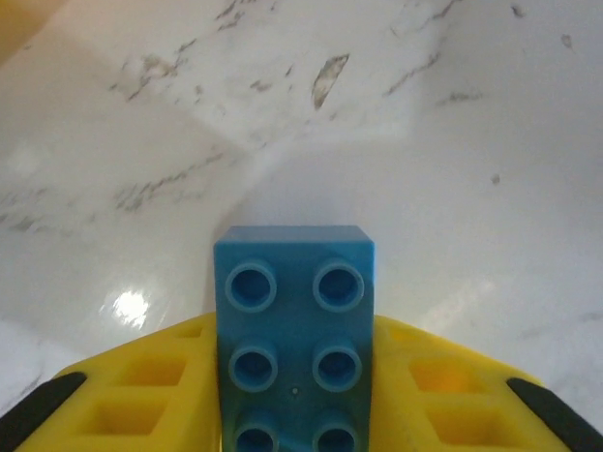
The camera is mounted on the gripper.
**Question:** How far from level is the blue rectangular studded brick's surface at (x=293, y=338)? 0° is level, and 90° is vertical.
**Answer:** 3 degrees

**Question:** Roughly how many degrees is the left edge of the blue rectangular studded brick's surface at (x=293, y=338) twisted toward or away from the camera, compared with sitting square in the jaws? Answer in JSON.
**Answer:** {"direction": "toward", "degrees": 1}

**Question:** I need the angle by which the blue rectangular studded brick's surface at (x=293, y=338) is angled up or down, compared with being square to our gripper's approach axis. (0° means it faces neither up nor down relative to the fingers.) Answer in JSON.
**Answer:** {"direction": "up", "degrees": 24}

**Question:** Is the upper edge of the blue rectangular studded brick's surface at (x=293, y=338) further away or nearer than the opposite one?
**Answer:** nearer

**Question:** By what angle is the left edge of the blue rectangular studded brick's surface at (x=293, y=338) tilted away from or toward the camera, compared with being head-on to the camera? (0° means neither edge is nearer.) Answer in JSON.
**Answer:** {"direction": "none", "degrees": 0}

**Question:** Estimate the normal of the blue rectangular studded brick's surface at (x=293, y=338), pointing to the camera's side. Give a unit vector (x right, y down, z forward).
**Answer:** [0.03, 0.12, -0.99]

